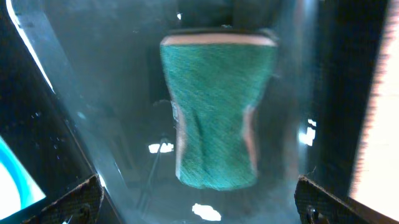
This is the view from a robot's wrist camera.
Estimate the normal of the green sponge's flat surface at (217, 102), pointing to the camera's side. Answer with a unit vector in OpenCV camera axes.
(-0.06, 0.44, -0.90)
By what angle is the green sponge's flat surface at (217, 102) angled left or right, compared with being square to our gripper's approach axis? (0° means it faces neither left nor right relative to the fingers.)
Left by 3°
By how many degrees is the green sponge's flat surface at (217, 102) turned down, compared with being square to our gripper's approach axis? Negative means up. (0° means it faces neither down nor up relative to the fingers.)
2
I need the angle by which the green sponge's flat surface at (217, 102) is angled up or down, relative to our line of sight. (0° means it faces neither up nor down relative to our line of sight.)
Down by 24°
